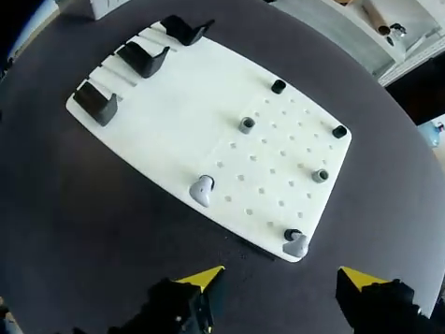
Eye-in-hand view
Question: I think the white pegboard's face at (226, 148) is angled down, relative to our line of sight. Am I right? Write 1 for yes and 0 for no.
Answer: 0

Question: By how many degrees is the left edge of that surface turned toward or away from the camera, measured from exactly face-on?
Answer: 8° toward

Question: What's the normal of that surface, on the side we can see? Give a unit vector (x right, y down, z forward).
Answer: (0.10, -0.29, -0.95)

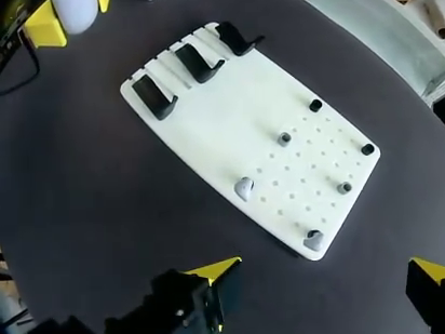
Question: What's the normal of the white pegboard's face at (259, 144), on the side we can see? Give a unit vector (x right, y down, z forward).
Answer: (-0.02, -0.31, -0.95)

